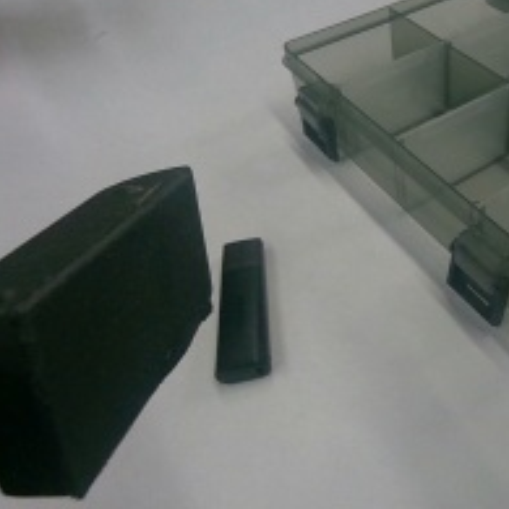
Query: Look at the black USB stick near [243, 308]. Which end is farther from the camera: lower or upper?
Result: The upper end.
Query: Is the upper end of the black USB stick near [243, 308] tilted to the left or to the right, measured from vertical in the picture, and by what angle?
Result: To the right by 1 degree.
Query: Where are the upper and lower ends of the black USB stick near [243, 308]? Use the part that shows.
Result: [244, 238] and [241, 380]
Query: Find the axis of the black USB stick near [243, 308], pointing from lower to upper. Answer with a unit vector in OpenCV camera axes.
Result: [-0.01, -0.74, 0.67]
